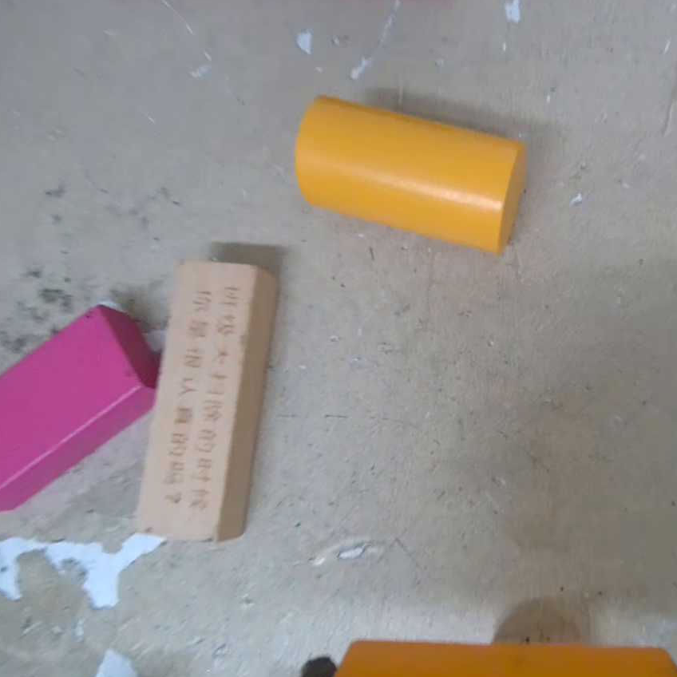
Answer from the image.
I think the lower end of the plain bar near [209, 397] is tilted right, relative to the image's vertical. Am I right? no
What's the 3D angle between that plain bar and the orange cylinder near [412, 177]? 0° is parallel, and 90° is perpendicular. 80 degrees
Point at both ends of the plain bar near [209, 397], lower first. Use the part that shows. [183, 541] and [235, 260]
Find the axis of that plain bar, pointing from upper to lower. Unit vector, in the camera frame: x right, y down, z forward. x=-0.17, y=0.97, z=-0.17
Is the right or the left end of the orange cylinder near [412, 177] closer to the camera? the right end
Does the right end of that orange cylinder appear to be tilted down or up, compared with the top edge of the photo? down
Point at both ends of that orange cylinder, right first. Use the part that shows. [519, 206] and [295, 145]
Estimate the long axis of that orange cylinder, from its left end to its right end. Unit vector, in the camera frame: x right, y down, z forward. x=0.88, y=0.26, z=-0.39
